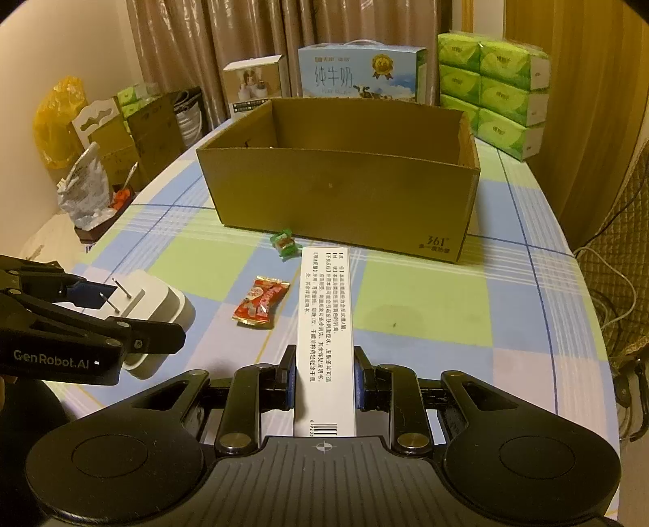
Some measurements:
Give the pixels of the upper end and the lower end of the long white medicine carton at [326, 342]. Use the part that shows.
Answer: [324, 246] and [327, 437]
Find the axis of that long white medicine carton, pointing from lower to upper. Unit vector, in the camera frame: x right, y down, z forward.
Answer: x=-0.01, y=-0.79, z=0.62
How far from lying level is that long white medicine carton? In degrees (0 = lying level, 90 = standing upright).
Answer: 7 deg
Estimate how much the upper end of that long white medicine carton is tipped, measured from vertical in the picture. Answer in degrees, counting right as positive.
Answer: -1
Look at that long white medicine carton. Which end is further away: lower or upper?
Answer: the upper end
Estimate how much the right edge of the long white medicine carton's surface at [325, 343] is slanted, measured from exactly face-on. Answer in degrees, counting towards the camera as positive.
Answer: 0
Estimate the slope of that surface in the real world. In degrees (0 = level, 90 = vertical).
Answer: 8 deg
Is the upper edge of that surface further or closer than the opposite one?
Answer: further
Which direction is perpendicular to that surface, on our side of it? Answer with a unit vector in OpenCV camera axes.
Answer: x=0.00, y=-0.61, z=-0.79
